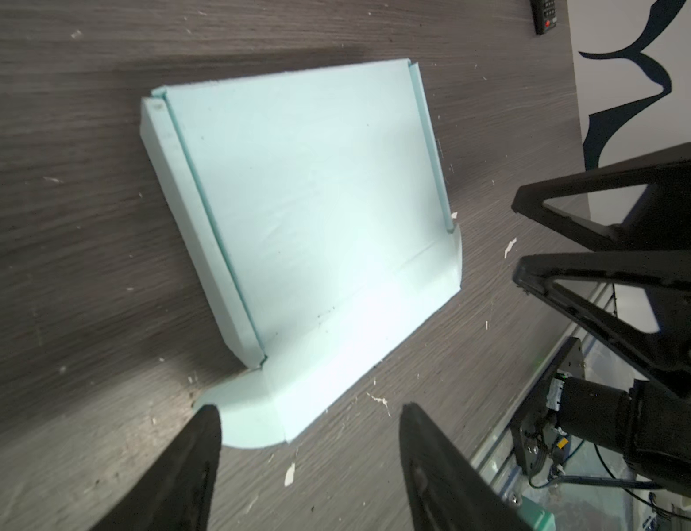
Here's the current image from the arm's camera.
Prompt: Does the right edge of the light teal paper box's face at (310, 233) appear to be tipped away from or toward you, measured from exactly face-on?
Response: away

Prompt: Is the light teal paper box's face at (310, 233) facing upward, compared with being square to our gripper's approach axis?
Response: yes

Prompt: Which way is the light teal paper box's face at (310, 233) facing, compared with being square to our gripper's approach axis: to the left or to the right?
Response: right

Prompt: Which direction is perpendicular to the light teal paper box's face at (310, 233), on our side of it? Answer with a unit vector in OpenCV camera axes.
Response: [0.66, -0.02, -0.76]

